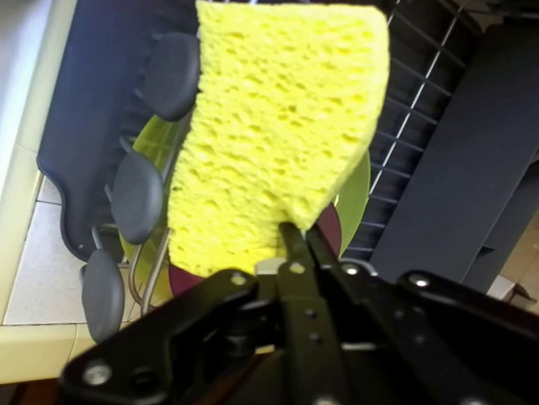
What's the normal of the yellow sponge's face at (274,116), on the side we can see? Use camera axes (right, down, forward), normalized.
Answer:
(-0.32, 0.15, -0.93)
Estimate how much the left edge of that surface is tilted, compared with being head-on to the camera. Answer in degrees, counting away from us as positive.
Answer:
18
